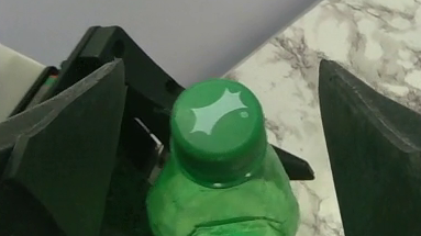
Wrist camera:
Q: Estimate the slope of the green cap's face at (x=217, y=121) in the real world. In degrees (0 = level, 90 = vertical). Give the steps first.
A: Normal (right, down, forward): (-0.05, -0.34, -0.94)
Up: (-0.41, -0.48, -0.77)
Result: 24°.
